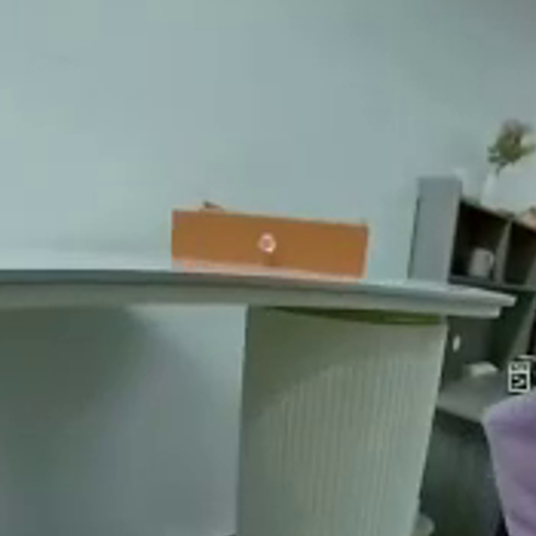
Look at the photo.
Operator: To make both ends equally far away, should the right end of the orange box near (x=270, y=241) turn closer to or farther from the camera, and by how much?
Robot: Turn it farther from the camera by 4°
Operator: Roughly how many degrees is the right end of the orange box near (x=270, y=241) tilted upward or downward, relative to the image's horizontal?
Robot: Down by 5°
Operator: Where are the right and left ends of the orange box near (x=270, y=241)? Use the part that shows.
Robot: (x=367, y=252) and (x=171, y=233)
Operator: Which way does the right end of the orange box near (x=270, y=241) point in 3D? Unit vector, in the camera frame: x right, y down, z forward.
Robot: (0.99, 0.09, -0.07)
